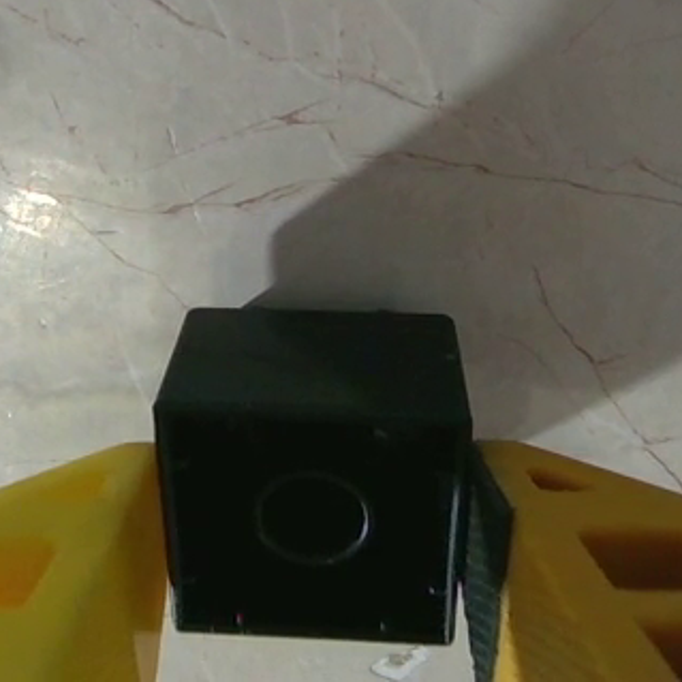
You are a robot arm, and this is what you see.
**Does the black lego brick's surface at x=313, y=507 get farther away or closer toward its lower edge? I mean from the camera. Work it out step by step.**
Normal (right, down, forward): x=-0.03, y=0.47, z=-0.88
Result: Farther away

